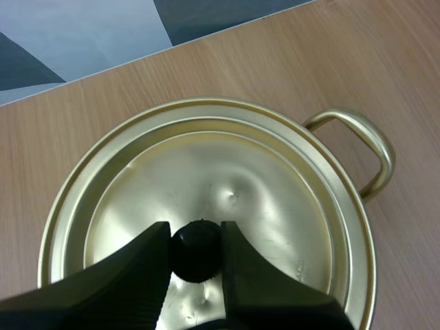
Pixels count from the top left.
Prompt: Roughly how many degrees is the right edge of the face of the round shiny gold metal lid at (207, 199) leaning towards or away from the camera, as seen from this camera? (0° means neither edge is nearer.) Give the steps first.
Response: Normal (right, down, forward): [-0.07, -0.27, -0.96]
Result: towards by 7 degrees

